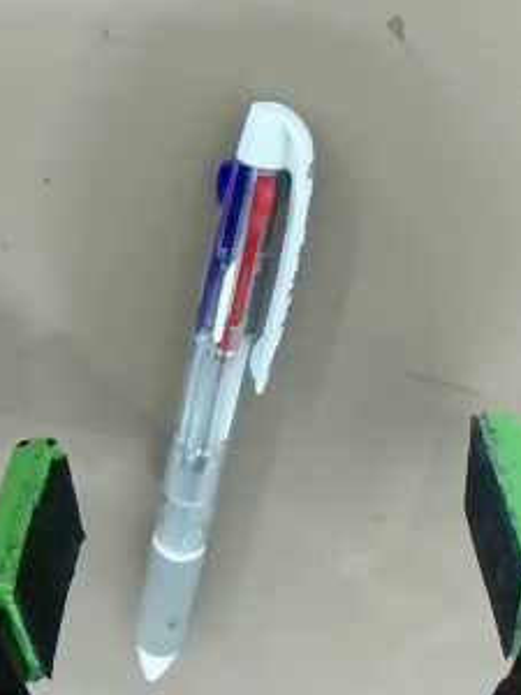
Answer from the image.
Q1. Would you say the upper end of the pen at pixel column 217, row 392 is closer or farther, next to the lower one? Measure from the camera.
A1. closer

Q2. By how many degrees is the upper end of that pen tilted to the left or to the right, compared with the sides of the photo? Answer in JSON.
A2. {"direction": "right", "degrees": 14}

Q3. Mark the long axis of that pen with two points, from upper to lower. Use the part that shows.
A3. column 290, row 107 and column 145, row 678

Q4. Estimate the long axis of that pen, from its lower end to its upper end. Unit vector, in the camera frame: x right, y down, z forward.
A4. (0.23, -0.81, -0.54)

